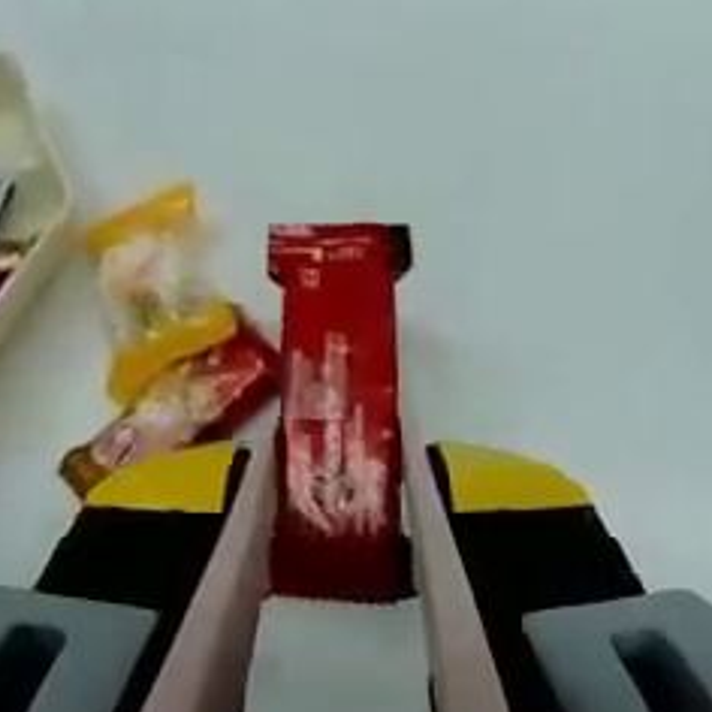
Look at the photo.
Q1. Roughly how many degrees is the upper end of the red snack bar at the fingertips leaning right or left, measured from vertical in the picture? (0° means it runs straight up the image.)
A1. 0°

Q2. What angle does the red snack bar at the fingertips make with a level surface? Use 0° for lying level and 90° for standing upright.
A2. 4°

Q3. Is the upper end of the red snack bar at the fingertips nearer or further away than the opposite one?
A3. further away

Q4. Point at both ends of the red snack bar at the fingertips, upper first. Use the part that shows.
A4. (339, 225) and (339, 602)

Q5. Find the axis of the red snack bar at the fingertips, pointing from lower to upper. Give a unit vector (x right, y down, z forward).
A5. (-0.01, -0.94, 0.33)

